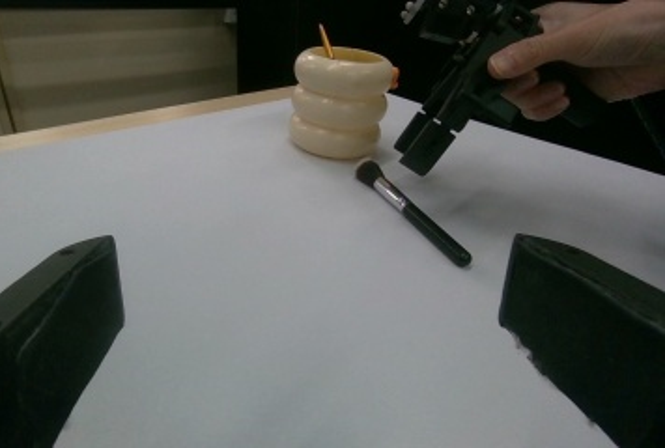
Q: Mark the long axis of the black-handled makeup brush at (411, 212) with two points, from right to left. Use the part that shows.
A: (468, 263) and (358, 164)
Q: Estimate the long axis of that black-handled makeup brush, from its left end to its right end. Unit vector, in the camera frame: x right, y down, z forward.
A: x=0.43, y=0.55, z=-0.71
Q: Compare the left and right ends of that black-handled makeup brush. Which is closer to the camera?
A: the right end
